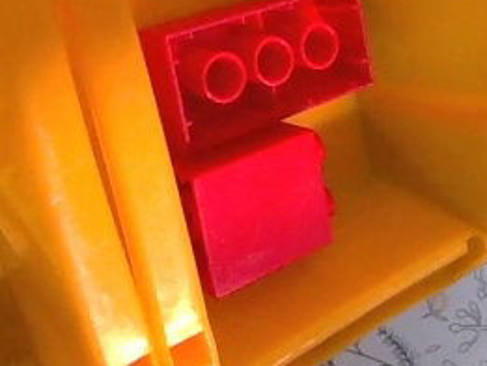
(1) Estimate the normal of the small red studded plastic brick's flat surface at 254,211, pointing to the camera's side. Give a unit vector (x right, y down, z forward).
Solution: [0.54, 0.22, -0.81]
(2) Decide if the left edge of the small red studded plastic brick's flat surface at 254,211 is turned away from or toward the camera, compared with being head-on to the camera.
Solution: toward the camera
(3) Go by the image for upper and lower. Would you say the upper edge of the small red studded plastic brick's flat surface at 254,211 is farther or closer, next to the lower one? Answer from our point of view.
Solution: closer
